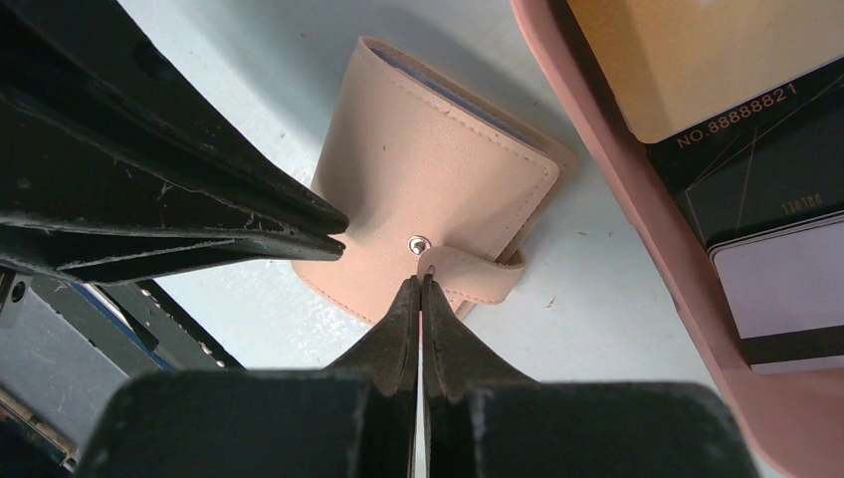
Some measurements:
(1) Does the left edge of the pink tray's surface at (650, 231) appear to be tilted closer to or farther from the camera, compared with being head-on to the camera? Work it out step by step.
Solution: Normal (right, down, forward): (0.69, -0.30, -0.65)
Result: closer to the camera
